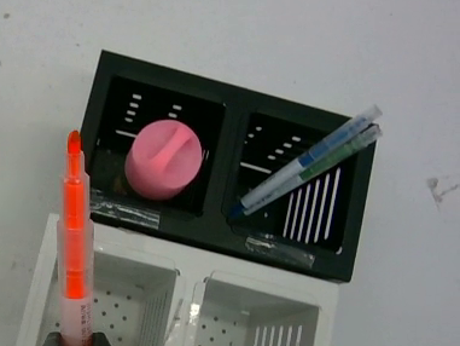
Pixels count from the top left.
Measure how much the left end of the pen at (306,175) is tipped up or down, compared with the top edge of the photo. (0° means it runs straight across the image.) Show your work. Ends: left (241,215); right (380,129)
Result: Down by 32°
